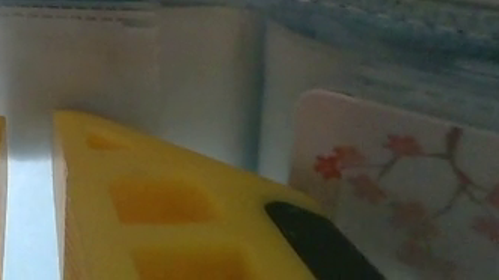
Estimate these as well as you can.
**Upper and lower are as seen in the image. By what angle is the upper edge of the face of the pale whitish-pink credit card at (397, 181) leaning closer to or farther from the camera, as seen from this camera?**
36 deg closer to the camera

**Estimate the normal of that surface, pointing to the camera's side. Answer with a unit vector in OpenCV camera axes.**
x=-0.22, y=0.55, z=-0.81

